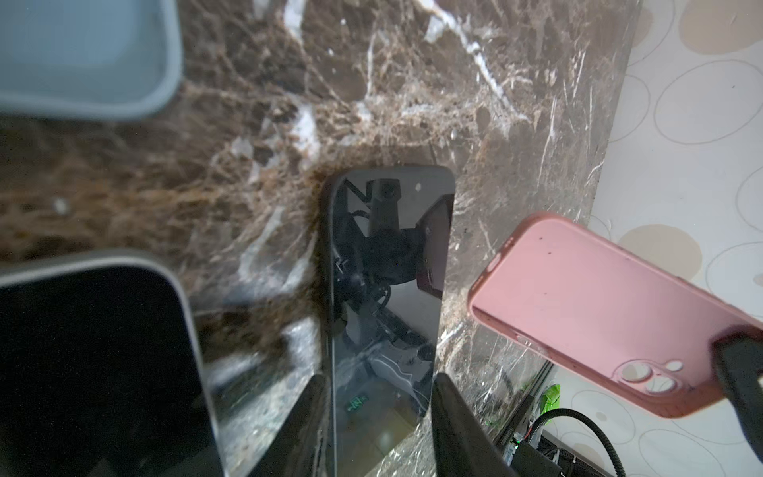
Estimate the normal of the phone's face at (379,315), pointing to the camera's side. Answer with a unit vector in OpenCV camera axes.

(0.67, 0.24, -0.70)

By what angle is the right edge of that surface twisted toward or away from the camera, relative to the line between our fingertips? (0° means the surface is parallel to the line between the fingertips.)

41° away

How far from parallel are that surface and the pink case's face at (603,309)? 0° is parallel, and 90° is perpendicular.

54°

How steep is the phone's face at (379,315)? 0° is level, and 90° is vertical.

1°

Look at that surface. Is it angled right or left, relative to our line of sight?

right

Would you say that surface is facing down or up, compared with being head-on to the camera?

down

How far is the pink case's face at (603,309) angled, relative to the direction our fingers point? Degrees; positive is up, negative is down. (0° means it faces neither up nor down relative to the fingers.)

0

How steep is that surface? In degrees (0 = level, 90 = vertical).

55°

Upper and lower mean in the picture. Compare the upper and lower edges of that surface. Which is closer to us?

upper

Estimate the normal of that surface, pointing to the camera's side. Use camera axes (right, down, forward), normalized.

(-0.19, 0.44, -0.88)

